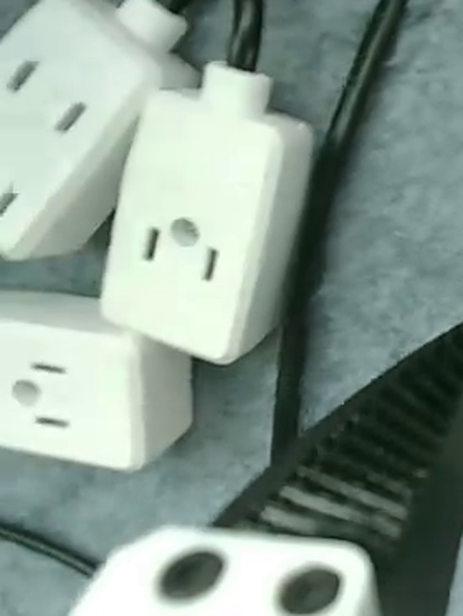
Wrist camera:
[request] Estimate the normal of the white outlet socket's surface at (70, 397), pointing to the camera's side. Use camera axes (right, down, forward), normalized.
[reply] (-0.49, 0.25, -0.83)
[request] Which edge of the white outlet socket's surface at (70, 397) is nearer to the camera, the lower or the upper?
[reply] The upper edge.
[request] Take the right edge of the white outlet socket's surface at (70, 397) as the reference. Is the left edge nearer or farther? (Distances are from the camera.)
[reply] Farther.
